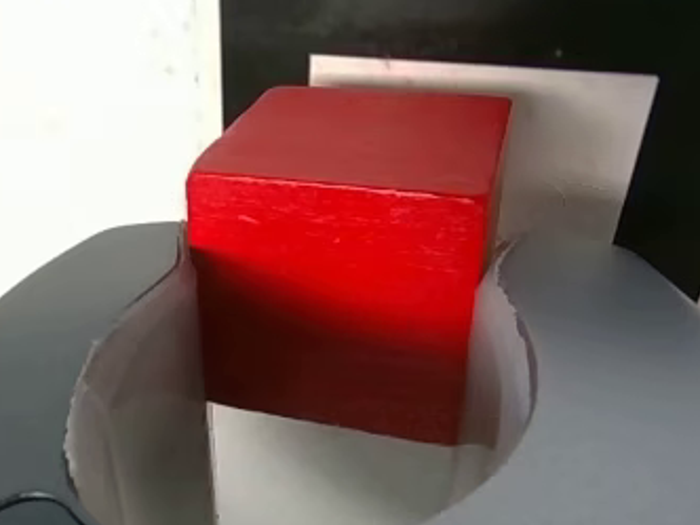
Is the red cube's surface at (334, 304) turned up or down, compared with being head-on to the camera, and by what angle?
Down by 27 degrees.
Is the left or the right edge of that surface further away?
The left edge.
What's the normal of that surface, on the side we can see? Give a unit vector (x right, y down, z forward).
x=-0.19, y=0.40, z=-0.90
